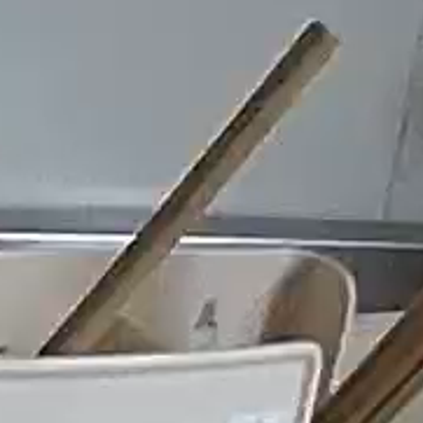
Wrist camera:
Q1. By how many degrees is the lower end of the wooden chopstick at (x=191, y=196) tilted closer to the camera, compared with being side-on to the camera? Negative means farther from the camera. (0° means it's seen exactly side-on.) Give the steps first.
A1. Ends: lower (x=53, y=362); upper (x=326, y=29)
Axis, upper to lower (right, down, forward): x=-0.64, y=0.76, z=0.13
Result: -8

